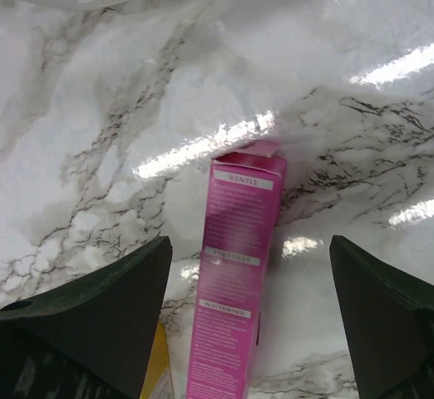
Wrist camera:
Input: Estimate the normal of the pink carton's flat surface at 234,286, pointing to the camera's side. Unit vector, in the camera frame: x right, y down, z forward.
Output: (-0.32, 0.27, -0.91)
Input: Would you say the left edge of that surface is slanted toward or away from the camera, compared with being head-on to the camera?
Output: away from the camera
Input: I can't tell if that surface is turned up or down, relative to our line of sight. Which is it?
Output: down
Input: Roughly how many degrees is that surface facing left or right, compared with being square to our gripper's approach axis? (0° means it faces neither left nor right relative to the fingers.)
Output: left by 13°
